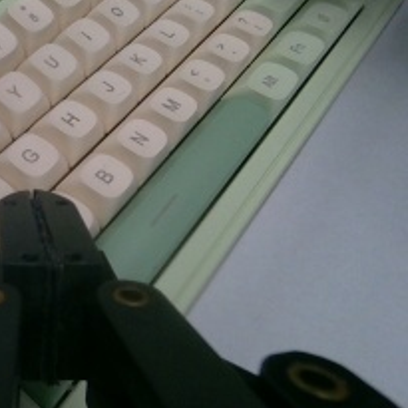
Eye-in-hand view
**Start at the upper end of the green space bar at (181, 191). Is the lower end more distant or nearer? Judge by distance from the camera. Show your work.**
Ends: lower (112, 271); upper (258, 100)
Axis, upper to lower (right, down, forward): x=-0.44, y=0.61, z=-0.66
Result: Nearer.

